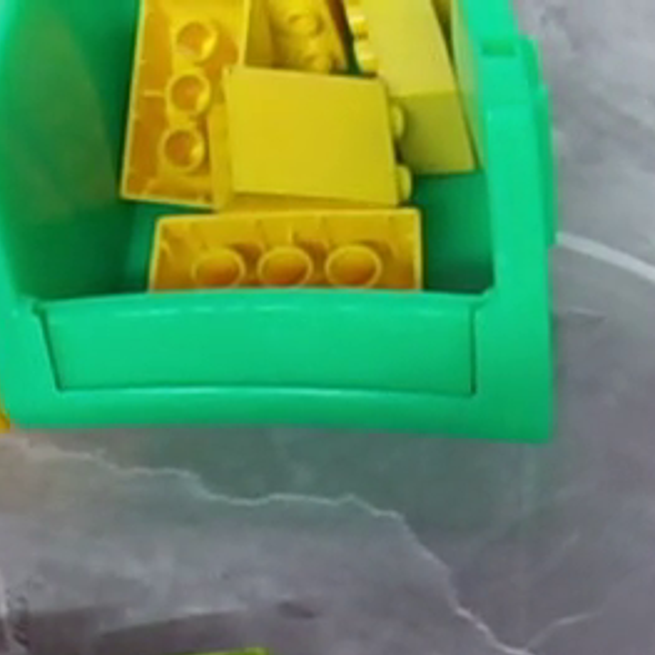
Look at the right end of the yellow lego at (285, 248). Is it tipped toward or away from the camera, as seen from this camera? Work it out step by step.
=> Ends: right (423, 249); left (146, 255)
Axis, left to right (right, down, forward): x=0.98, y=-0.03, z=-0.19
Result: Toward the camera
